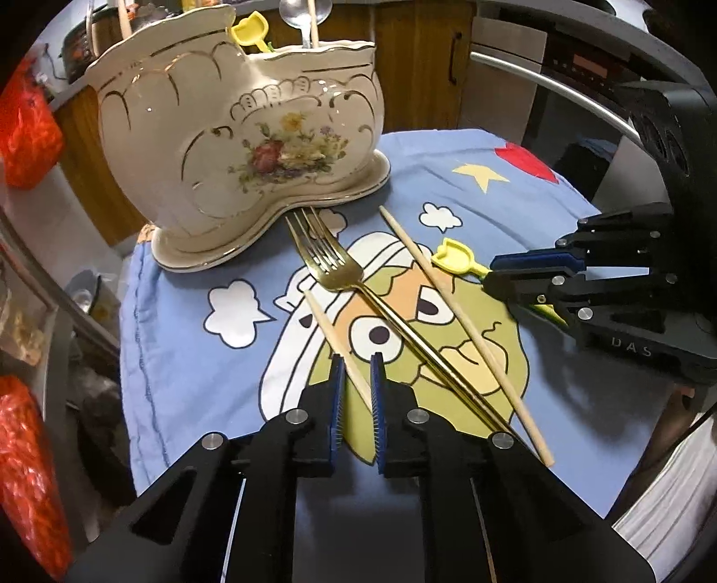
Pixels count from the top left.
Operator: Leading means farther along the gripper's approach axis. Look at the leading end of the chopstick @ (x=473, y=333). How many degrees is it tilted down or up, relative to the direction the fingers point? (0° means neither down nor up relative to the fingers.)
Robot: up by 39 degrees
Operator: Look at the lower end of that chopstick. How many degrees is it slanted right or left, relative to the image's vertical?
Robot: right by 33 degrees
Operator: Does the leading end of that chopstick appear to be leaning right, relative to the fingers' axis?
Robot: no
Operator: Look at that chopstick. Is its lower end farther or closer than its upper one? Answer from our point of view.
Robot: closer
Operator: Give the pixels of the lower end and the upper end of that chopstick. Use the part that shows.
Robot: (x=550, y=466) and (x=379, y=206)
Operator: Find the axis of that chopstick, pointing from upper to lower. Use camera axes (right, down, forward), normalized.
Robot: (0.39, 0.74, -0.55)
